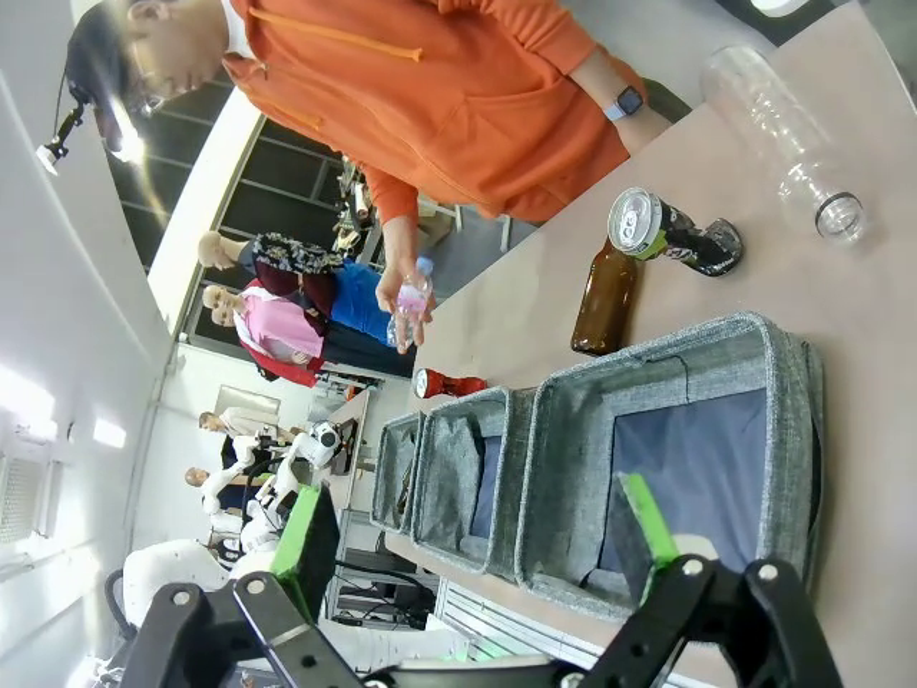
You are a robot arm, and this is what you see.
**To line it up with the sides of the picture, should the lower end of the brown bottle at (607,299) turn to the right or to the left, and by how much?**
turn it to the right by 13°

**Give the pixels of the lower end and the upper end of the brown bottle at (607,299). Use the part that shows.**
(593,355) and (620,243)

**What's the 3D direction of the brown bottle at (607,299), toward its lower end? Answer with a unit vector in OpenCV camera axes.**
(-0.26, 0.97, -0.03)

